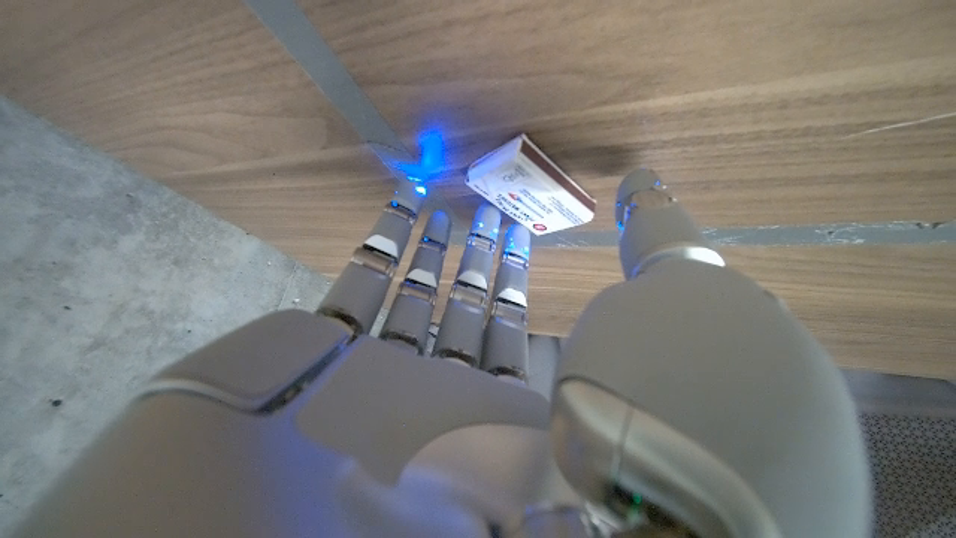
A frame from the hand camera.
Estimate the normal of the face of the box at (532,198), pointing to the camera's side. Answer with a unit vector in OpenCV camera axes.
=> (-0.17, 0.89, -0.42)
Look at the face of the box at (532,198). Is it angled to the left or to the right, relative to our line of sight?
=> to the left
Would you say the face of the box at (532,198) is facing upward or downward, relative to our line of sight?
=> downward
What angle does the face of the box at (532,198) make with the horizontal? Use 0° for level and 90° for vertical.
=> 4°
